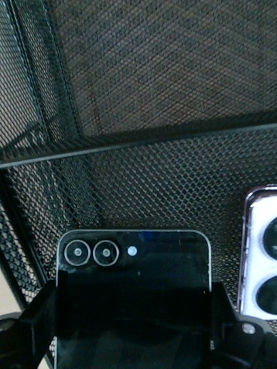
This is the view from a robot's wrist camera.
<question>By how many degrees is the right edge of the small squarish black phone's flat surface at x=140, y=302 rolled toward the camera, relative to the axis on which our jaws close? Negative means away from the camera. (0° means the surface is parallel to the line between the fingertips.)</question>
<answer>-2</answer>
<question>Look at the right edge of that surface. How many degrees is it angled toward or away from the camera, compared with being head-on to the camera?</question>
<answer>Toward the camera by 1 deg.</answer>
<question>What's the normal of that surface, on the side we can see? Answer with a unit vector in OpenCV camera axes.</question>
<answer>x=-0.02, y=-0.06, z=-1.00</answer>
